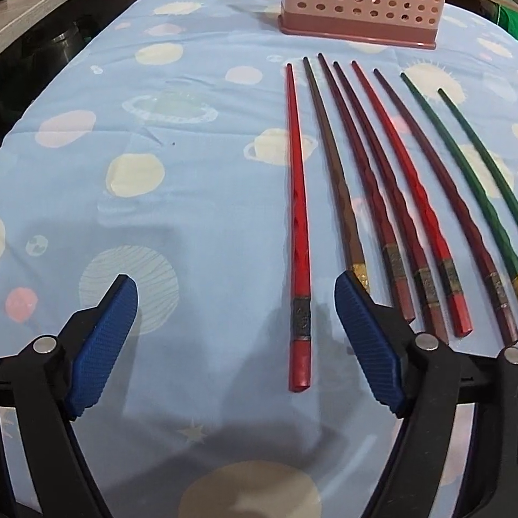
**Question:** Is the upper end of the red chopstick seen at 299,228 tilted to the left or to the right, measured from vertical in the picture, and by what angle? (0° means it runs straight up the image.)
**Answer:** 2 degrees left

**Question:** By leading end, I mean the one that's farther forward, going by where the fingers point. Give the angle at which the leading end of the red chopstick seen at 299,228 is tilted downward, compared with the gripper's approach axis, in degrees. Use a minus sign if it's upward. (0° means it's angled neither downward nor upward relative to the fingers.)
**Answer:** -34

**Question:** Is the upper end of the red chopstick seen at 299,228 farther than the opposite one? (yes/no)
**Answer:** yes

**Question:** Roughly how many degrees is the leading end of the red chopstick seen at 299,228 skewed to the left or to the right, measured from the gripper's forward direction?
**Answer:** 6 degrees right

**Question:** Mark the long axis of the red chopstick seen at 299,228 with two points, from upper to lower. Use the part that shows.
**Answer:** 288,63 and 299,392

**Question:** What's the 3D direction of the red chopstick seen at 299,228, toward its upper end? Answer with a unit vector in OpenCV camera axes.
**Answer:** x=0.05, y=-0.87, z=0.48

